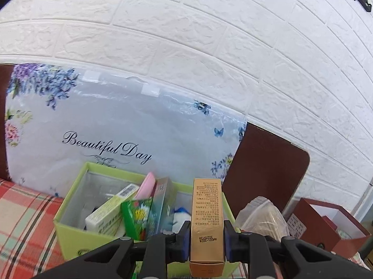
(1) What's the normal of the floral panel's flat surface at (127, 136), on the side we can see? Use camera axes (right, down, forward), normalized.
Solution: (0.14, 0.31, -0.94)
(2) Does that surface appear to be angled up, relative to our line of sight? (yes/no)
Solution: No
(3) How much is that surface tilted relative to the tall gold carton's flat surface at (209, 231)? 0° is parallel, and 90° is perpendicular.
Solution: 79°
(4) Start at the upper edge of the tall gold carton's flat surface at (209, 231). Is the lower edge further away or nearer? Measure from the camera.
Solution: Nearer
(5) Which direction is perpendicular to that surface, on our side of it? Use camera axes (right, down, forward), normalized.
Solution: (-0.06, -0.87, -0.49)
